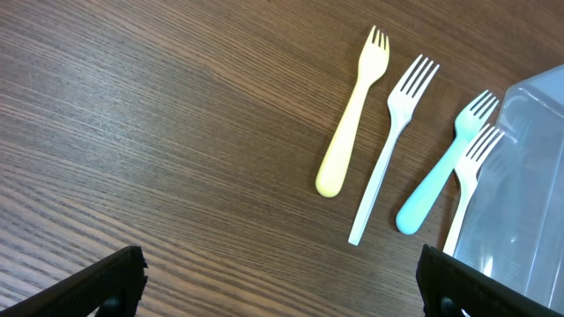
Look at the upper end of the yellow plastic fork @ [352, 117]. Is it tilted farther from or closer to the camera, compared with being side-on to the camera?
farther from the camera
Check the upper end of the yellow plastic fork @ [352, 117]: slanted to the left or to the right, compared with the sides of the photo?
to the right
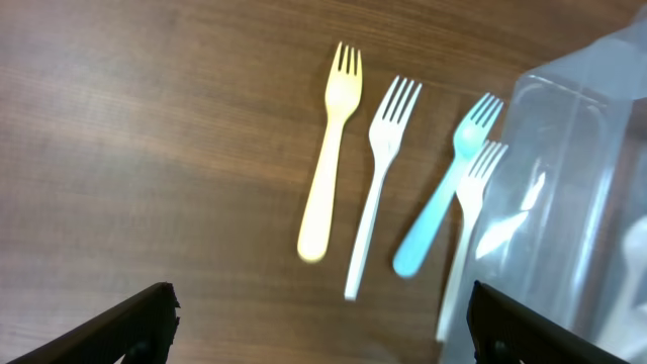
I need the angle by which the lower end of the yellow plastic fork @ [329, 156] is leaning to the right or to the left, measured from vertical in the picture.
11° to the left
